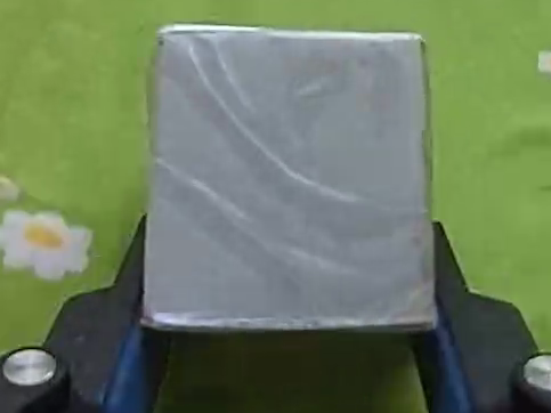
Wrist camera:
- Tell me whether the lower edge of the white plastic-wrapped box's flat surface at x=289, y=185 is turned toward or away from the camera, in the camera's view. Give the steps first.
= Normal (right, down, forward): (0.02, -0.26, -0.96)
Result: Toward
